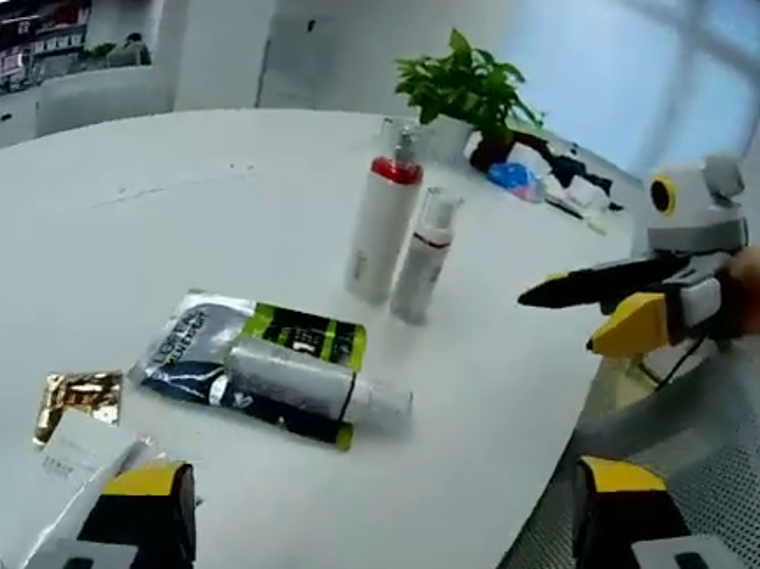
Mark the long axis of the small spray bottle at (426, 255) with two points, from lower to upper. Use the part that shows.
(403, 319) and (448, 190)
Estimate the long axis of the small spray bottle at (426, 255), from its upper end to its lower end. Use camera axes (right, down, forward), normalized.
[-0.25, 0.84, 0.49]
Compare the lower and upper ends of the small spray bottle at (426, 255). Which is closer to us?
The upper end.
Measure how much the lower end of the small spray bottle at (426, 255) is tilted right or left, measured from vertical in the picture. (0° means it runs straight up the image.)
19° left.
